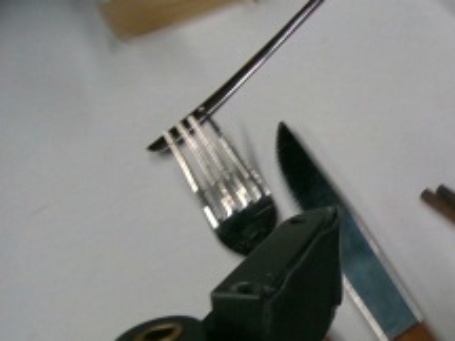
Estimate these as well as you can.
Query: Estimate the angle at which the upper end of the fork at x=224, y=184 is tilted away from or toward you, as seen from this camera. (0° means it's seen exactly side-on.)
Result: 49 deg away
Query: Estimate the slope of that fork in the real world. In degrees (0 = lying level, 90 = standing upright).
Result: 2 deg
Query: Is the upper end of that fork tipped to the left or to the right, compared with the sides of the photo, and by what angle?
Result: 32 deg left
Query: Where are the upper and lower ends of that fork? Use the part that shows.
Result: x=183, y=119 and x=262, y=245
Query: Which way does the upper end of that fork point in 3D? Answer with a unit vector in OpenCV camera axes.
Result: (-0.33, -0.56, 0.76)
